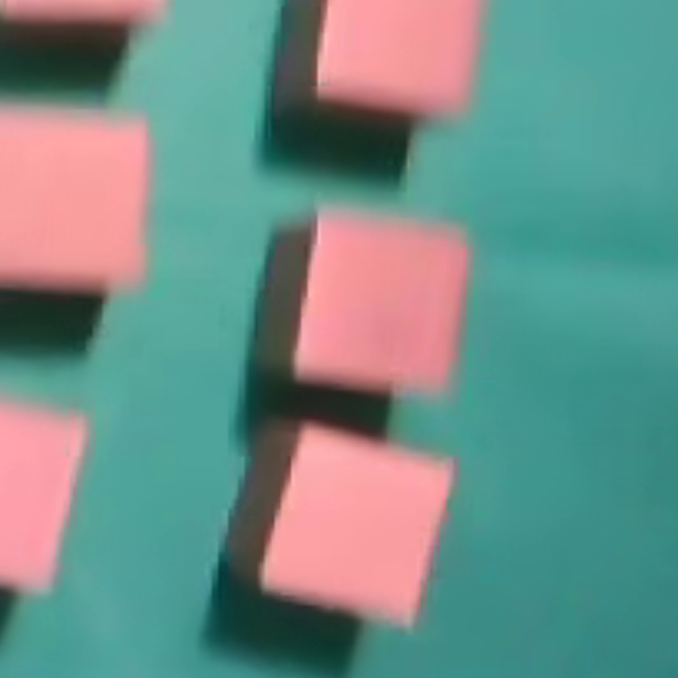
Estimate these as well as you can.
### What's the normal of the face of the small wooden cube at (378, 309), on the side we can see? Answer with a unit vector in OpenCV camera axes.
x=0.26, y=-0.03, z=-0.97

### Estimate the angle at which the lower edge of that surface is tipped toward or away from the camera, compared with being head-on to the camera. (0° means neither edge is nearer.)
3 degrees toward

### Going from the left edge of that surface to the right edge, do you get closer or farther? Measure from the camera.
farther

